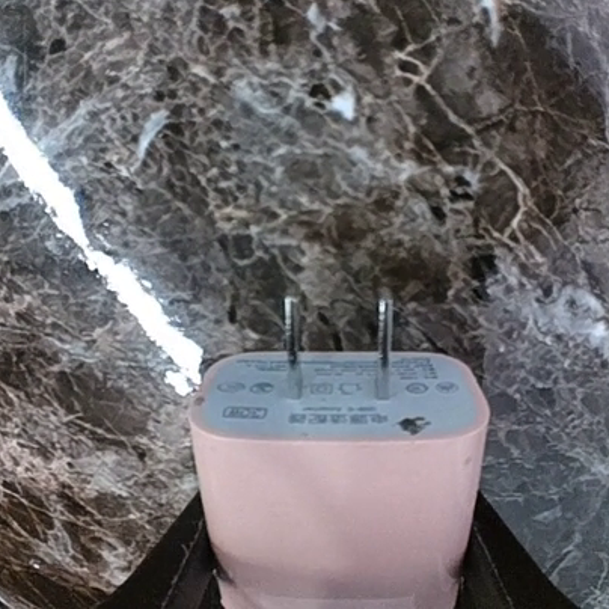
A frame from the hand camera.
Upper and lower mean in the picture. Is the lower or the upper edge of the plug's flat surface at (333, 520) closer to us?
The upper edge
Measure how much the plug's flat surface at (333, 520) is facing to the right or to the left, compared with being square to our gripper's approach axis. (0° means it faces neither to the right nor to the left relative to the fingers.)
2° to the left
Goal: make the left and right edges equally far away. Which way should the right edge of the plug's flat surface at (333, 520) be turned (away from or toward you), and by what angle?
Turn it 3° away from me
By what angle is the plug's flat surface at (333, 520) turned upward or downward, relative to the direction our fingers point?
15° upward
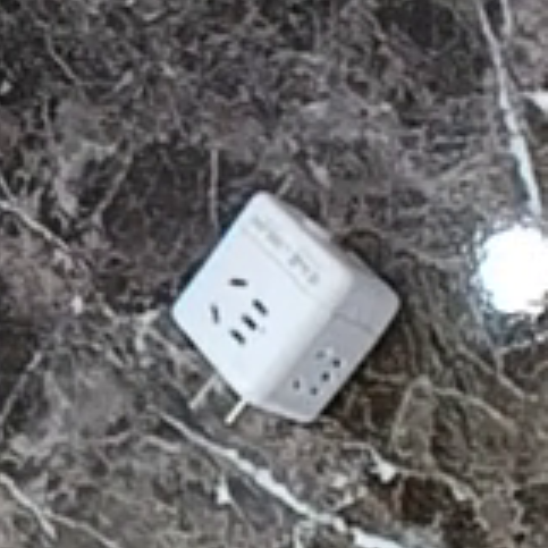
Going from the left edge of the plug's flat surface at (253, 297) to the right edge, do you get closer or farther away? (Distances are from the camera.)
Closer
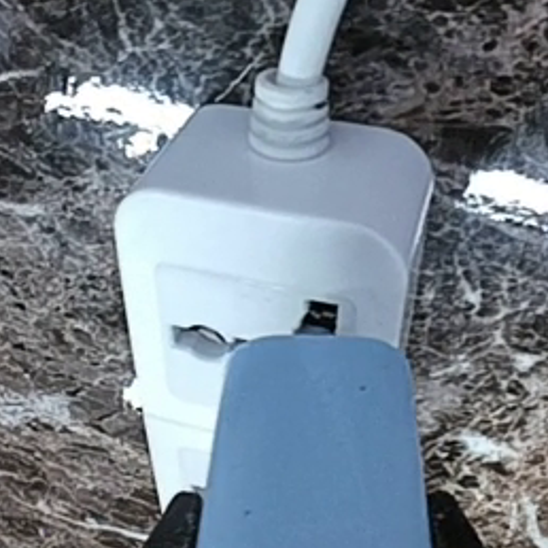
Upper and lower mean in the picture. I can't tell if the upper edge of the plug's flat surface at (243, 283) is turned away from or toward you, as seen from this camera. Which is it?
Toward me
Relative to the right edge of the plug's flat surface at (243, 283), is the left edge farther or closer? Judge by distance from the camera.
Farther
